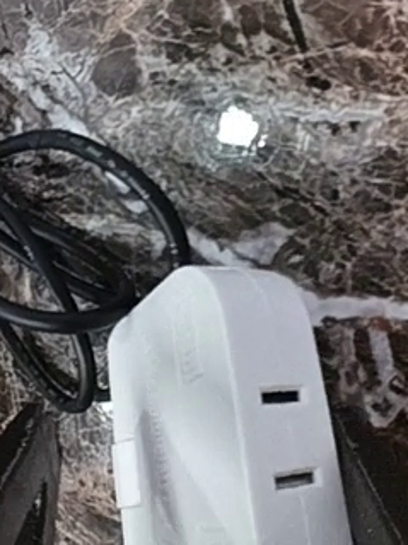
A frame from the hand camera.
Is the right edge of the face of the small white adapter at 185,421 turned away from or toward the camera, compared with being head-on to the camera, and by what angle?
Toward by 54 deg.
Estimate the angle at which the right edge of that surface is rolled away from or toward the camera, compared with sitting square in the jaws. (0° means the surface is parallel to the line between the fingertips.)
Toward by 53 deg.
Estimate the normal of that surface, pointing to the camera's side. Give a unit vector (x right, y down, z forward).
(-0.79, -0.06, -0.61)
